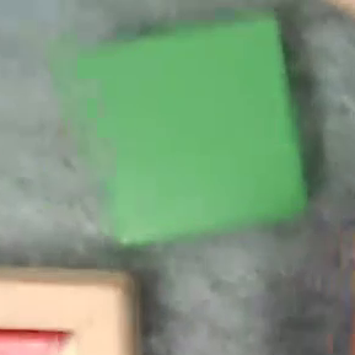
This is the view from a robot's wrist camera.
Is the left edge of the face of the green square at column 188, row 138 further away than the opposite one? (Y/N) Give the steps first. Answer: Normal (right, down, forward): (-0.27, 0.09, -0.96)
Result: Y
